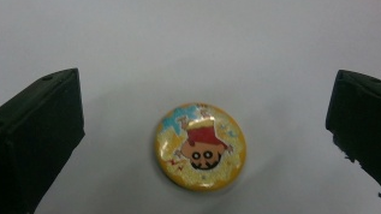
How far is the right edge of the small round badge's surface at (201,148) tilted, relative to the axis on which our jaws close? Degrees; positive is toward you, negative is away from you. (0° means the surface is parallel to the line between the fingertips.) -6
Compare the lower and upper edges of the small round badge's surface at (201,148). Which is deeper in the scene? The upper edge
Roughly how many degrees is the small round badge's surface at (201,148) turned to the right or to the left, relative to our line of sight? 11 degrees to the right
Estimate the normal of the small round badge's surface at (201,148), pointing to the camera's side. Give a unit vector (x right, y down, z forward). [0.14, -0.49, -0.86]
